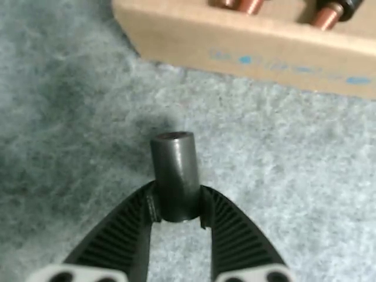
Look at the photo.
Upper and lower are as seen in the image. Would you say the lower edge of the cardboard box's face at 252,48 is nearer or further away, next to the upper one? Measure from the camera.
further away
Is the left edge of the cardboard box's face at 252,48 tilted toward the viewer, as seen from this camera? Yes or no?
no
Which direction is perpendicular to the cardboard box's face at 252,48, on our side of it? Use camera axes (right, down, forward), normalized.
[-0.18, 0.98, -0.03]
